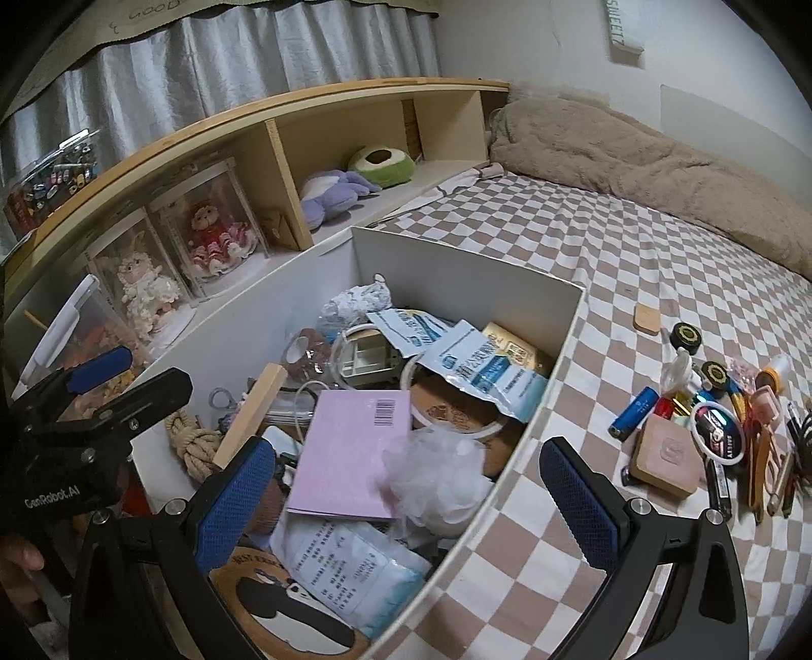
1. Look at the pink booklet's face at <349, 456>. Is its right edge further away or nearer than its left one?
nearer
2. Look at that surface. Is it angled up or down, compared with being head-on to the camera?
up
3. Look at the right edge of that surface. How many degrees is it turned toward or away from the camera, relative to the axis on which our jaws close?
toward the camera by 5°
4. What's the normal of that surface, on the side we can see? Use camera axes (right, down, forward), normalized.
[-0.08, -0.82, -0.56]
